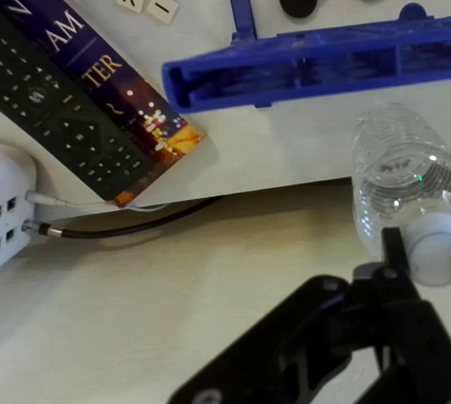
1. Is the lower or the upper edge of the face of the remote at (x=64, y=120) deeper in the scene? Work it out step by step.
Normal (right, down, forward): [-0.12, 0.39, -0.91]
Result: lower
